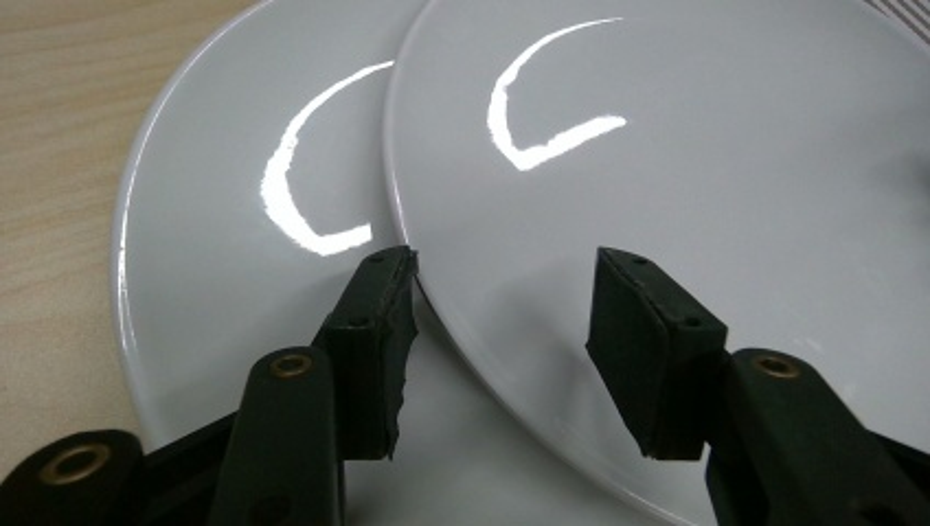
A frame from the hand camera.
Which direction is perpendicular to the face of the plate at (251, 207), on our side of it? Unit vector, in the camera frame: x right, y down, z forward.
x=0.19, y=-0.37, z=-0.91

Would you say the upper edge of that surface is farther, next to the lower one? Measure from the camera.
Yes.

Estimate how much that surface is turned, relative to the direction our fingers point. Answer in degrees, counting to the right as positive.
14

